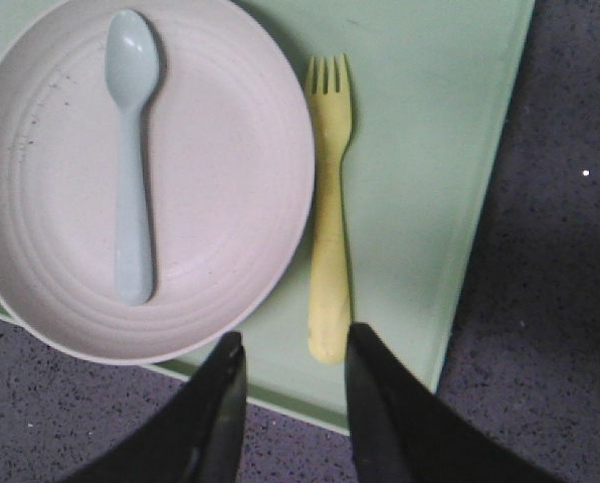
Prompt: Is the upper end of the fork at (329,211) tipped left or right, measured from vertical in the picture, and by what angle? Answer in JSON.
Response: {"direction": "right", "degrees": 1}

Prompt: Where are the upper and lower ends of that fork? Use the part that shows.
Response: (331,55) and (327,362)

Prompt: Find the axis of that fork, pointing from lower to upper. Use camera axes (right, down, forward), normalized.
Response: (0.02, -1.00, 0.02)

